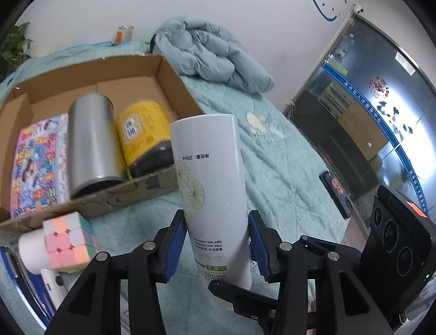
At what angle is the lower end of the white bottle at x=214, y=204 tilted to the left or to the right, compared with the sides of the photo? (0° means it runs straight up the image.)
Right by 8°
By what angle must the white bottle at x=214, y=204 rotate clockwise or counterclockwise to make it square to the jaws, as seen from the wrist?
Turn it CW by 8°
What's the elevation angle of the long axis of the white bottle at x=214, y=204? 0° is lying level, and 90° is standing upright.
34°
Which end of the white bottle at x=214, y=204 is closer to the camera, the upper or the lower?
Upper
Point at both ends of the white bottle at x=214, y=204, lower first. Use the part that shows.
x=228, y=292 and x=202, y=115
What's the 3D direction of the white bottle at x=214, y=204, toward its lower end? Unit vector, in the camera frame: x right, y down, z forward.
x=0.13, y=0.99, z=0.08
